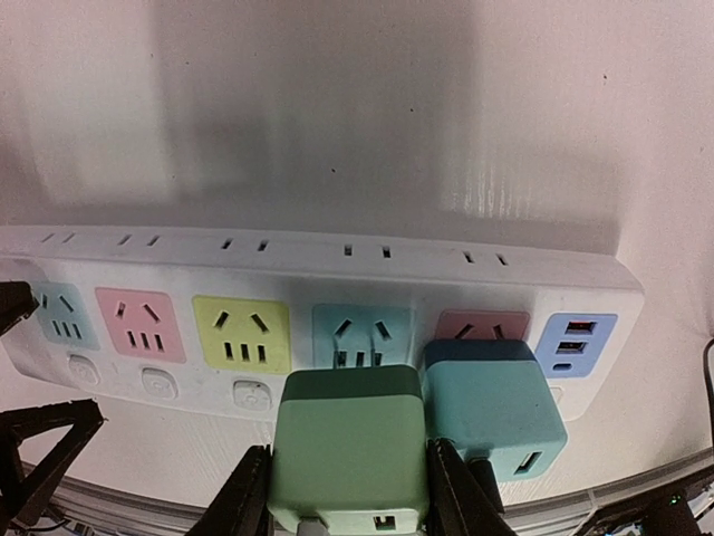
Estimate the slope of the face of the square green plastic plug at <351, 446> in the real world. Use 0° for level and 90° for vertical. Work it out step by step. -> Normal (right, down, forward): (-0.05, -0.74, -0.67)
Up: (0.00, 0.50, -0.87)
Result: 78°
